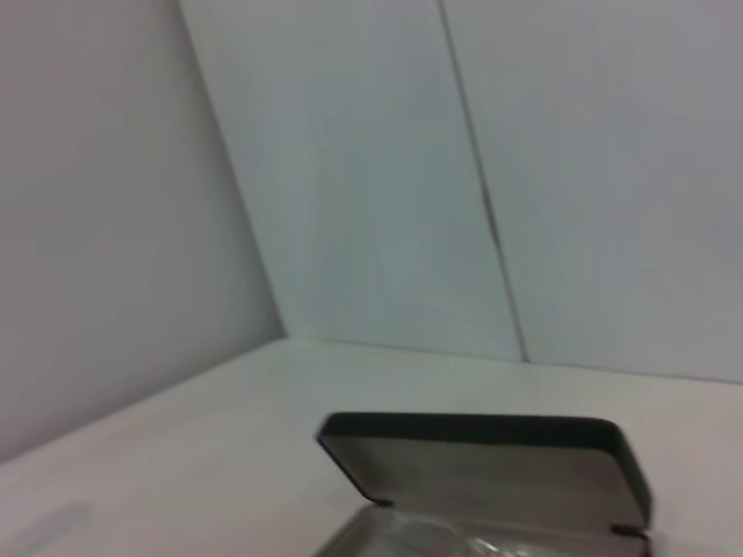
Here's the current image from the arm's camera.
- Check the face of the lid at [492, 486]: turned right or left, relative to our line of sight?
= left
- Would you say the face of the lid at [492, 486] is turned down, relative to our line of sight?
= yes
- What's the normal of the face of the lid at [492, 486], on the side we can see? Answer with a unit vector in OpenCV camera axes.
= [-0.37, 0.70, -0.61]
